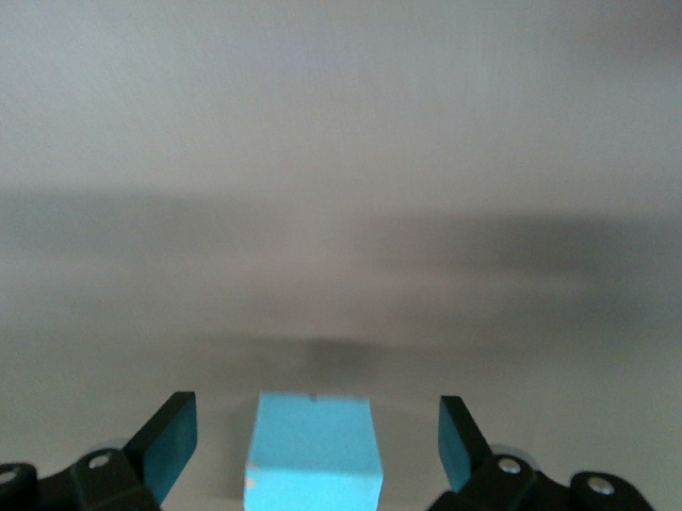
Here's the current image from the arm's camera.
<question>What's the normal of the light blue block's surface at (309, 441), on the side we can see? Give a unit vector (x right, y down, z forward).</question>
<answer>(0.10, -0.95, -0.29)</answer>
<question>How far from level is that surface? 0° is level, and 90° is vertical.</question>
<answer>89°</answer>
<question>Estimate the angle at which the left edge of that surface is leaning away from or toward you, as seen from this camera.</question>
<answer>5° toward me</answer>
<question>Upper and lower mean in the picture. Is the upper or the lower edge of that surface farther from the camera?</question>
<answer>the upper edge</answer>
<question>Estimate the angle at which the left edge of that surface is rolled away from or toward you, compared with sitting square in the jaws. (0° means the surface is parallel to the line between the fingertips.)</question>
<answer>7° toward me</answer>
